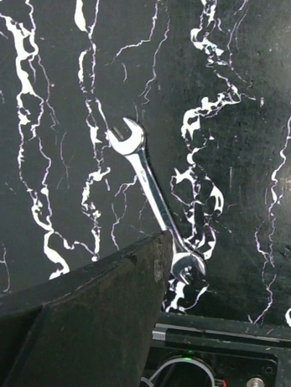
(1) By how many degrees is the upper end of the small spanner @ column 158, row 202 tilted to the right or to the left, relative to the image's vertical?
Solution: to the left by 26°
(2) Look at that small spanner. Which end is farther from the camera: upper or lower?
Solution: the lower end
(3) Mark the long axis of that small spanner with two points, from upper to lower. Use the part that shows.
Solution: column 118, row 119 and column 195, row 280
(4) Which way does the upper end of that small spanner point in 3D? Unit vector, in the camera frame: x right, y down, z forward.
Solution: [-0.41, -0.90, -0.17]
